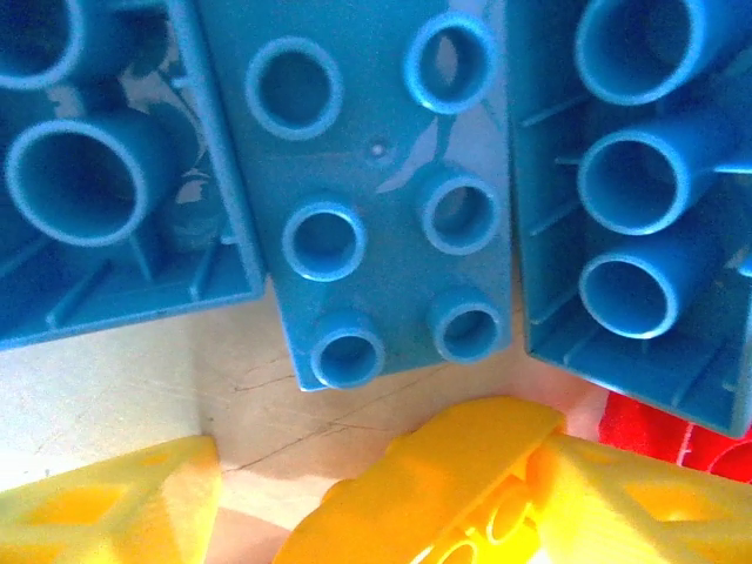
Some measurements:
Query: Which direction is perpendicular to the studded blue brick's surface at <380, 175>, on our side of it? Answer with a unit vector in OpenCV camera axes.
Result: x=0.21, y=0.39, z=-0.90
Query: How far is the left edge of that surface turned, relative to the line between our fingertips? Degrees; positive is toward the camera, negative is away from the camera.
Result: 11
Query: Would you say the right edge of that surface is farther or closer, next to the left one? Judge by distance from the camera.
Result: farther
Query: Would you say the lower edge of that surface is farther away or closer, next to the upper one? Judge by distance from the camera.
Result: farther away
